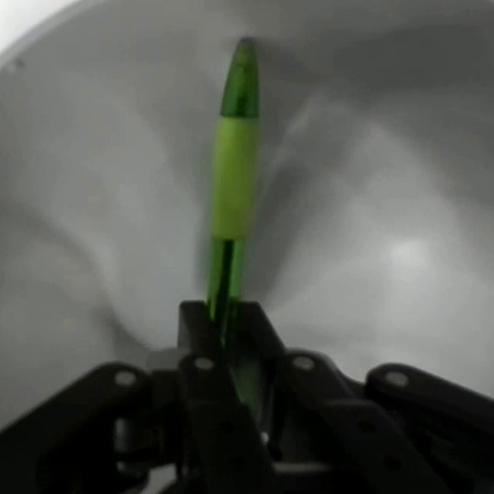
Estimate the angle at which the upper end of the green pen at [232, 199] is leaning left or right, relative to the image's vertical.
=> 5° right
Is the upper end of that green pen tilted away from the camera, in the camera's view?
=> no
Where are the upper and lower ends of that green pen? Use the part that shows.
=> [245, 40] and [219, 345]
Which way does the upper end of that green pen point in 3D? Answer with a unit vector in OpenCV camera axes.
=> (0.09, -0.95, -0.29)
